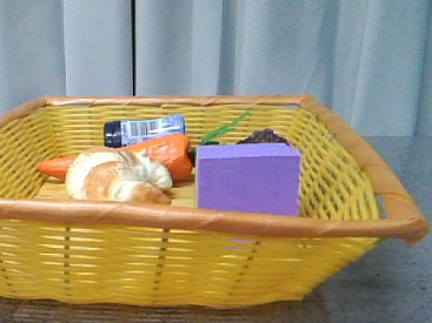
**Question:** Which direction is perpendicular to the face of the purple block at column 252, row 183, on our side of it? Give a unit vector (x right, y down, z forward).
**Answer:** x=0.13, y=0.14, z=-0.98

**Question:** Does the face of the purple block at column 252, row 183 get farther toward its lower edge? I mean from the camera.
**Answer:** Yes

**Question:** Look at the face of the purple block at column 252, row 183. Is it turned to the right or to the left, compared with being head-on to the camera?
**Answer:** Right

